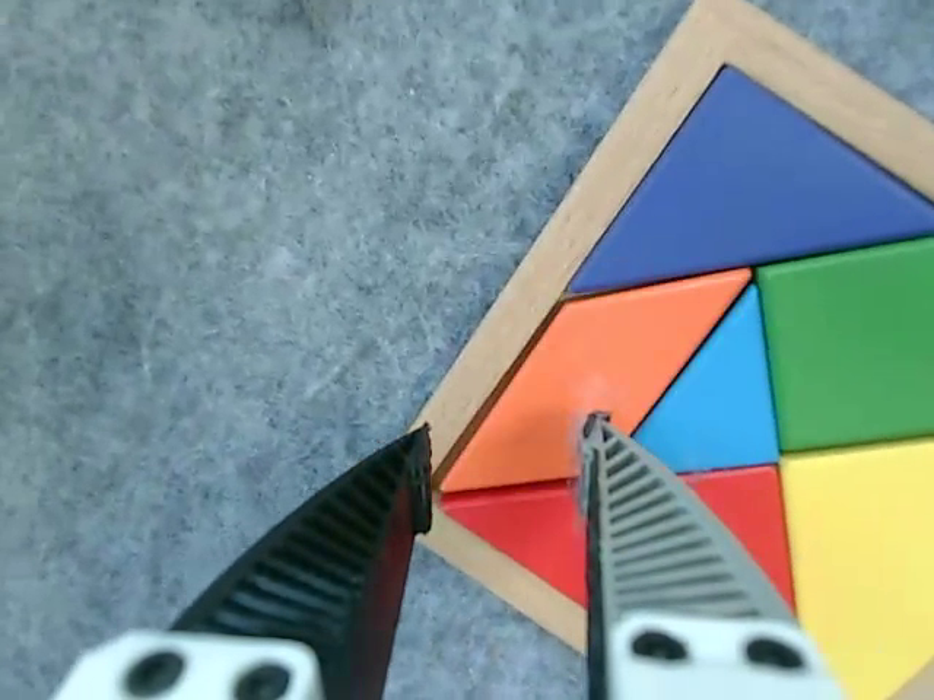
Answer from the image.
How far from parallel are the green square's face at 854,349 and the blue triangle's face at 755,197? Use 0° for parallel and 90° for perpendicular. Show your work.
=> Normal (right, down, forward): x=-0.16, y=0.21, z=-0.96
Other normal: x=-0.19, y=0.21, z=-0.96
Result: 2°
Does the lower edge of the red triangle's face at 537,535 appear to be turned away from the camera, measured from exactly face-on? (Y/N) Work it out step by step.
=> Normal (right, down, forward): x=-0.17, y=0.22, z=-0.96
Result: Y
